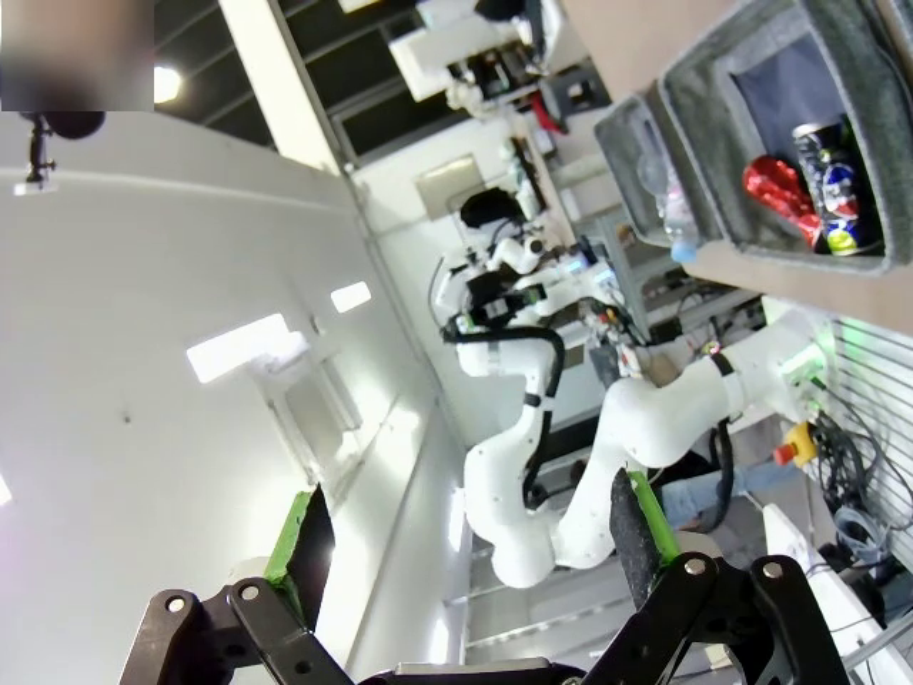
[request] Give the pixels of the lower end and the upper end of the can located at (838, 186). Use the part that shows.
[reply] (857, 253) and (814, 121)
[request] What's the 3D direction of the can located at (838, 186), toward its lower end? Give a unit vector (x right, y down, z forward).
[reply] [0.31, 0.95, 0.04]
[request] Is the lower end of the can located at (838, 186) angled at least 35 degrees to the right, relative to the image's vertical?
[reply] no
